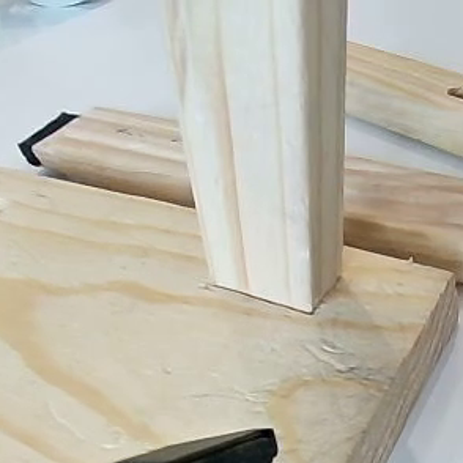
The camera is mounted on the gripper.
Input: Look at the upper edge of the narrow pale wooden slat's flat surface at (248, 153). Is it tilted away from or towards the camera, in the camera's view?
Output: towards
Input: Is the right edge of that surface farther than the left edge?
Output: no
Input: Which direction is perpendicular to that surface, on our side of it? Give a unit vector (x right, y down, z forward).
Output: (-0.60, 0.43, -0.67)
